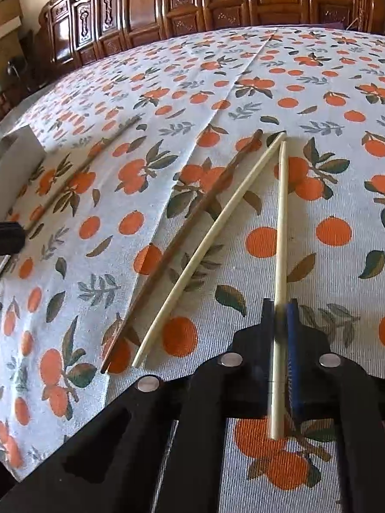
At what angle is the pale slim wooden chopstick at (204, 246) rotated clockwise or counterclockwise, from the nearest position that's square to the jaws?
32 degrees clockwise.
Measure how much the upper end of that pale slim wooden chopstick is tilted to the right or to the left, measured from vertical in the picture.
33 degrees to the right.
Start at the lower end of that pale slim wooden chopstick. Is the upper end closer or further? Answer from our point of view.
Further.
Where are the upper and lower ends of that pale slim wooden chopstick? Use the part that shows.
(285, 131) and (134, 367)
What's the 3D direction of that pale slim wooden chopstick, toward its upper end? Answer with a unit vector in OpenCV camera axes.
(0.53, -0.81, 0.27)
